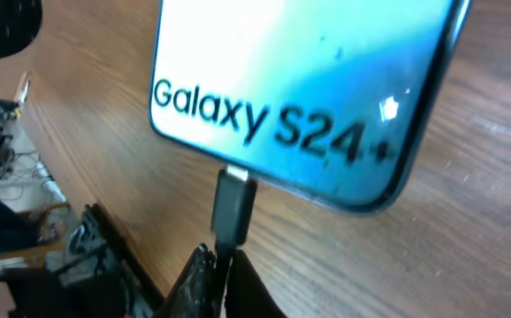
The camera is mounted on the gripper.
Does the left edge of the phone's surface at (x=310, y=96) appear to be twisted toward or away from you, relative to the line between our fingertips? away
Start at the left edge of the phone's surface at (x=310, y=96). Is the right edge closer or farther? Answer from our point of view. closer
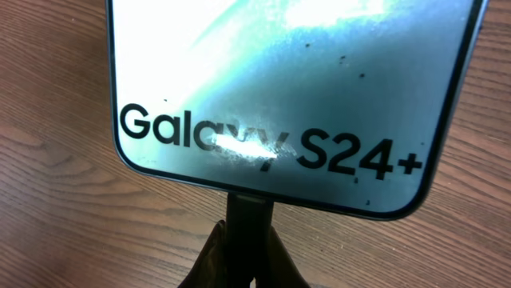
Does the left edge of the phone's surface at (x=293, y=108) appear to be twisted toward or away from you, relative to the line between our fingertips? away
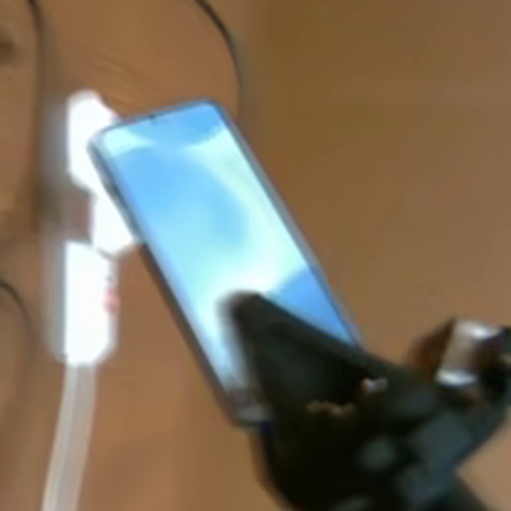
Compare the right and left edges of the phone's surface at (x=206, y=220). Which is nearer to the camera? left
